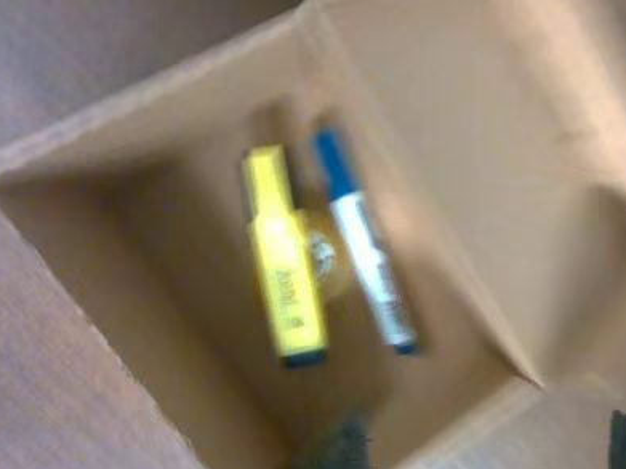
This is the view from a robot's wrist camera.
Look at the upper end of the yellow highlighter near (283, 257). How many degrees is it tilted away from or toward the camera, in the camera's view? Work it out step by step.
Ends: upper (262, 147); lower (304, 366)
Axis, lower to upper (right, down, forward): x=-0.17, y=-0.98, z=-0.06
Result: 6 degrees toward.

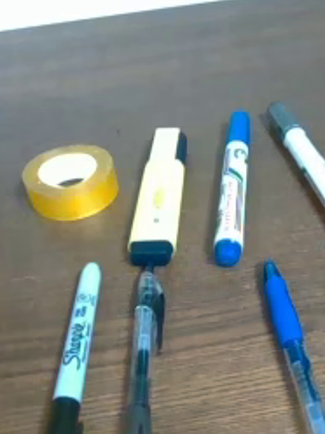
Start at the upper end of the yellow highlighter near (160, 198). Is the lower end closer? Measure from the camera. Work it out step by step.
Ends: lower (148, 267); upper (172, 127)
Axis, upper to lower (right, down, forward): x=-0.11, y=0.67, z=-0.74
Result: Yes.

